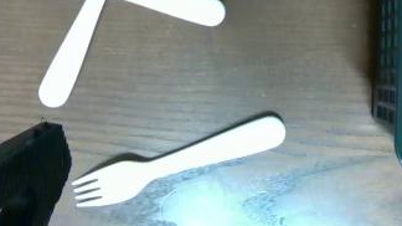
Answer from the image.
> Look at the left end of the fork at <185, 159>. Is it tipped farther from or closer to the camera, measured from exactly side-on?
Farther.
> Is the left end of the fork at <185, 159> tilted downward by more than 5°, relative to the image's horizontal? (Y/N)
Y
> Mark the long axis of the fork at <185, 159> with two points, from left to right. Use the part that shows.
<74, 196> and <284, 126>
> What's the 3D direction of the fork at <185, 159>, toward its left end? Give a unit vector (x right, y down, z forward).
x=-0.95, y=0.29, z=0.12
